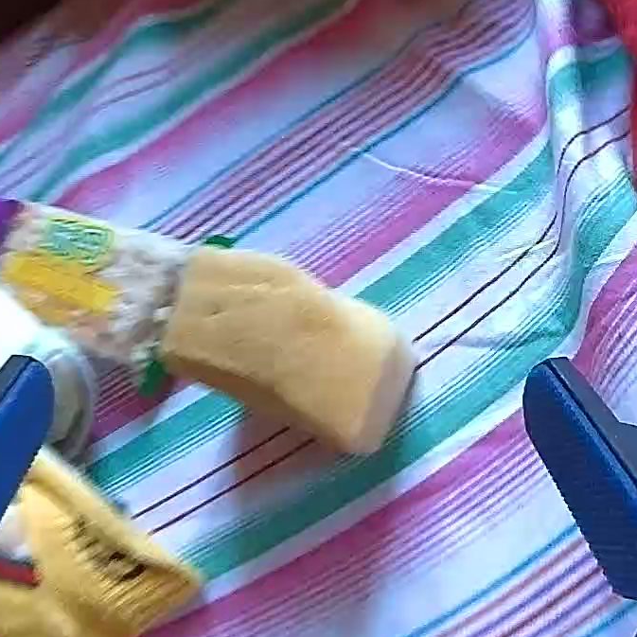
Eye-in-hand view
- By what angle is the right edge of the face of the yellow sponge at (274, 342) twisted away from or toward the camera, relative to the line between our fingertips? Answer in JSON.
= {"direction": "toward", "degrees": 24}
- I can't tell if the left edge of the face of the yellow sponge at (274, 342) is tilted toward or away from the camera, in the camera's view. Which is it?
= away
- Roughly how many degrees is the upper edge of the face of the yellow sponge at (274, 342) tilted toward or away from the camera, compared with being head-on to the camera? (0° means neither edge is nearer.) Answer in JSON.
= {"direction": "away", "degrees": 16}
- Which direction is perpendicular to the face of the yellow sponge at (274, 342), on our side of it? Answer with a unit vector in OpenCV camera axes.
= (-0.36, -0.29, -0.89)
